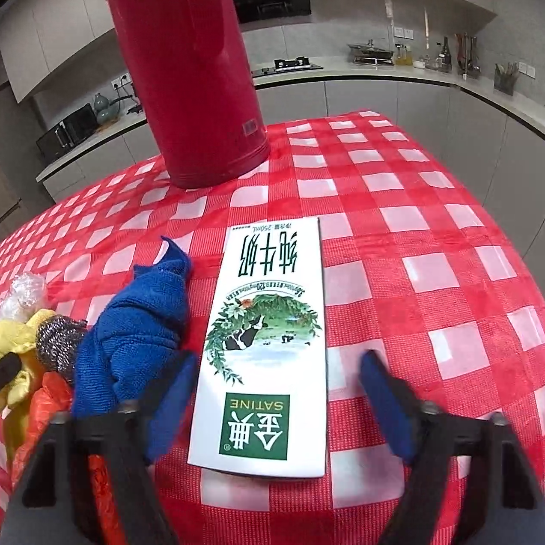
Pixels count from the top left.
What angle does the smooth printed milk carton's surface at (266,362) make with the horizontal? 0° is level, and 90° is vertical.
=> 2 degrees
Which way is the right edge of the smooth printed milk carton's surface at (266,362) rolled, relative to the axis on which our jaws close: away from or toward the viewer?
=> toward
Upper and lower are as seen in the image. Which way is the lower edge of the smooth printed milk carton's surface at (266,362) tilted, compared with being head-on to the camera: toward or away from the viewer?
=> toward
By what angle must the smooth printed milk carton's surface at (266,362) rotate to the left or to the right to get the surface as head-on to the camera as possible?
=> turn it right by 13 degrees
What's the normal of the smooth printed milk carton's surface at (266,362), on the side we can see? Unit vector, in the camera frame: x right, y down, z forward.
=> x=-0.19, y=-0.60, z=-0.78
